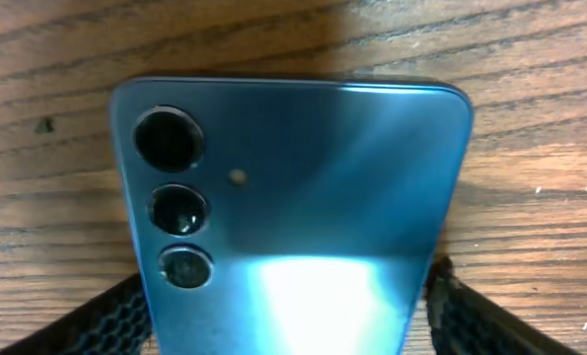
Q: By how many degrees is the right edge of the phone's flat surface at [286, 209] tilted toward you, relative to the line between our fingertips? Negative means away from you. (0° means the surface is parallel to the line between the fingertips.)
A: 0
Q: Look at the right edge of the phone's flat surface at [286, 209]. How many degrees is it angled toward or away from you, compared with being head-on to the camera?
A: 1 deg away from me.
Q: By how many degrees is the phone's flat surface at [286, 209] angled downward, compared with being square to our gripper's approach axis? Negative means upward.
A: -2
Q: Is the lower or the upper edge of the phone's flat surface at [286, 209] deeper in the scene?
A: The lower edge.
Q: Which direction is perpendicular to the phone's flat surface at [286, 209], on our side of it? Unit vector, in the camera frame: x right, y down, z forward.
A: [0.04, 0.41, -0.91]
